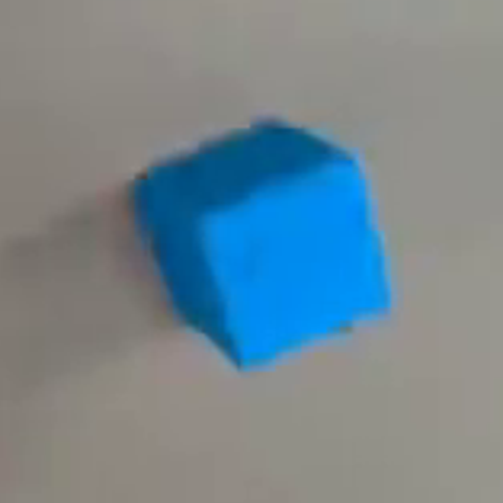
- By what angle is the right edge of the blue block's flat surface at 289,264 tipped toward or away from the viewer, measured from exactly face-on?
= 30 degrees away
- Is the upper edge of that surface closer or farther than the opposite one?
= closer
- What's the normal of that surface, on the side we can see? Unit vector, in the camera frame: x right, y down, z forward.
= x=0.46, y=0.26, z=-0.85
